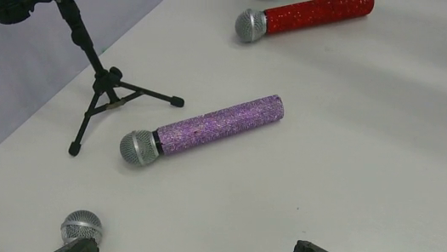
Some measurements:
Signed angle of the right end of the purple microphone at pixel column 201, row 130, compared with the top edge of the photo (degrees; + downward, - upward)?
-17
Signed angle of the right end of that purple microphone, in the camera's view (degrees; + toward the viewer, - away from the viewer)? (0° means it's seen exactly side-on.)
-8
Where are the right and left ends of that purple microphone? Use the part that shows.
column 282, row 104 and column 121, row 155
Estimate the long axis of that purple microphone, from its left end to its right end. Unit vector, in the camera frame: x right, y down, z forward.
[0.94, -0.28, 0.19]
